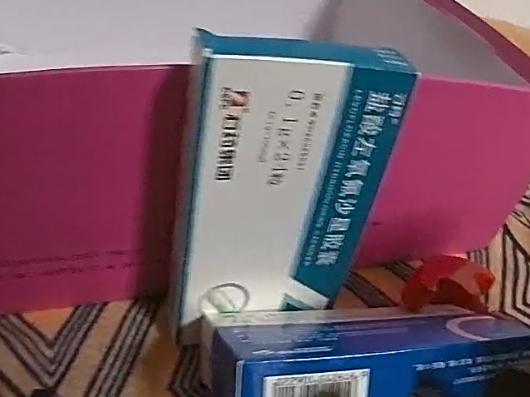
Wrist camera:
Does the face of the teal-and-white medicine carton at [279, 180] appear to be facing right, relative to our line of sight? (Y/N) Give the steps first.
Normal (right, down, forward): [0.29, 0.60, -0.74]
Result: Y
